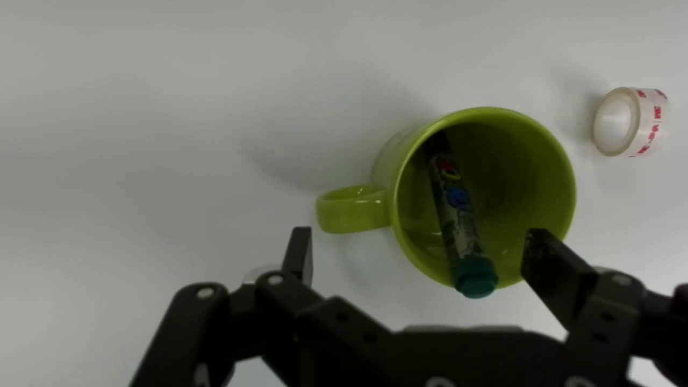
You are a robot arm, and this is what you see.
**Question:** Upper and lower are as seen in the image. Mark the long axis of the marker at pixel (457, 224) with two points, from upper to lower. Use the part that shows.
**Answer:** (437, 153) and (479, 298)

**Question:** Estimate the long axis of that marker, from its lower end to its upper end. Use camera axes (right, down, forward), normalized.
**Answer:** x=-0.02, y=-0.72, z=0.70

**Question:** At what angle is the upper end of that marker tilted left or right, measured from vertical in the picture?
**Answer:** 16 degrees left

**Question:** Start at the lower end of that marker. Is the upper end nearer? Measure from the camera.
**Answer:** no

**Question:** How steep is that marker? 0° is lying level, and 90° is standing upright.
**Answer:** 52 degrees

